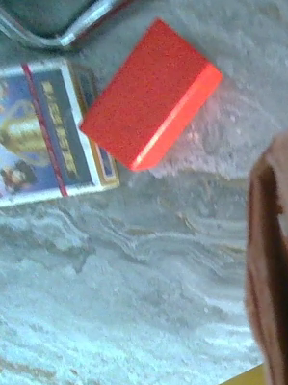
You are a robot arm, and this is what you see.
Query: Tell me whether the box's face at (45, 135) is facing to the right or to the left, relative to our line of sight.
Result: left
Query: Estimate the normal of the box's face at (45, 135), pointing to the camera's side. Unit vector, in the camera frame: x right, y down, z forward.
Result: x=-0.35, y=0.13, z=-0.93
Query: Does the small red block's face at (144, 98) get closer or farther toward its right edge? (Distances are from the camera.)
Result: closer
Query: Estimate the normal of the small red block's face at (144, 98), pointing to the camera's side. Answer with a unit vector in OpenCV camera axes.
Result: x=-0.34, y=0.14, z=-0.93
